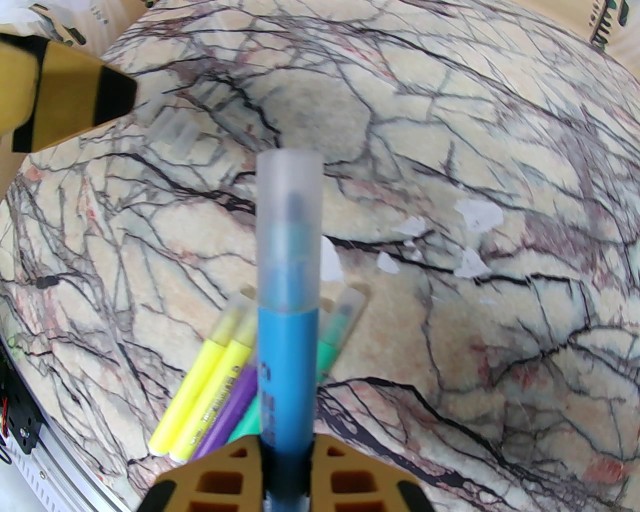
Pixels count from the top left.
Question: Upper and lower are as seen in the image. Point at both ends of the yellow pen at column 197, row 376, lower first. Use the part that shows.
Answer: column 153, row 455 and column 244, row 295

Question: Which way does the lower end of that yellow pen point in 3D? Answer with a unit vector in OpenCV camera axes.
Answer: (-0.47, 0.85, -0.23)

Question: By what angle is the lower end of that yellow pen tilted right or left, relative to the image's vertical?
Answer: 29 degrees left.

